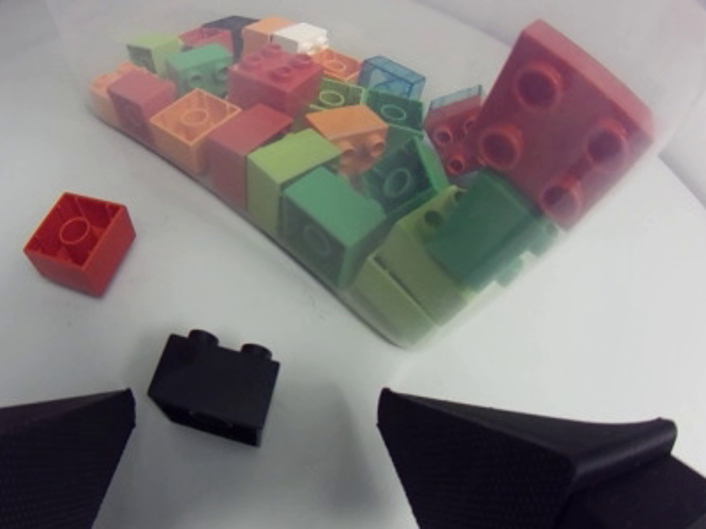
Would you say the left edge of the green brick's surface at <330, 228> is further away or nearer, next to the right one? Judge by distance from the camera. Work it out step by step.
Normal (right, down, forward): [-0.62, 0.59, -0.51]
Result: further away
